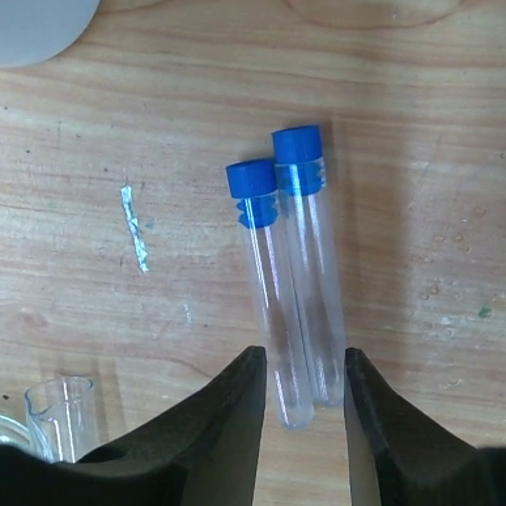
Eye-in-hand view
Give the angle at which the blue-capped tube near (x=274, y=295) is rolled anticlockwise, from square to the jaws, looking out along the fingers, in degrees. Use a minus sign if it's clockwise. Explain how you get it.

Ends: upper (x=251, y=160); lower (x=299, y=428)
Axis, lower to upper (right, down, forward): [-0.17, -0.94, -0.29]
Fingers: [0.10, -0.71, 0.70]
Result: 8

